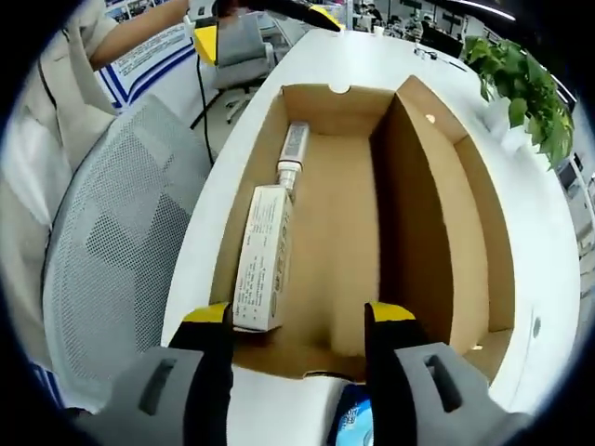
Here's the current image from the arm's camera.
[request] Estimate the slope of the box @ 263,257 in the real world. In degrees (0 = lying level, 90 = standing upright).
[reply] 2 degrees
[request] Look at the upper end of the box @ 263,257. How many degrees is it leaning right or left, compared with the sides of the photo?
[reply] right by 7 degrees
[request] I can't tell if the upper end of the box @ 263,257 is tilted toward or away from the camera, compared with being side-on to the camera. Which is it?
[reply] away
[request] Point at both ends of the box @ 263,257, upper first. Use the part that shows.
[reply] 273,185 and 255,330
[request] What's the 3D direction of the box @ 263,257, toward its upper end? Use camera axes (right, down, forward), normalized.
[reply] [0.07, -0.91, 0.40]
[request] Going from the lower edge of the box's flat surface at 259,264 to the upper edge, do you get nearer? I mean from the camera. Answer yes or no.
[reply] no
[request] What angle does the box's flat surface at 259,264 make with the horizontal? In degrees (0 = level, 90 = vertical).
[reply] 3 degrees
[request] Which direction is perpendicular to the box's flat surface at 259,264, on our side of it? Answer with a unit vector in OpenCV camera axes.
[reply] [-0.05, -0.42, -0.91]
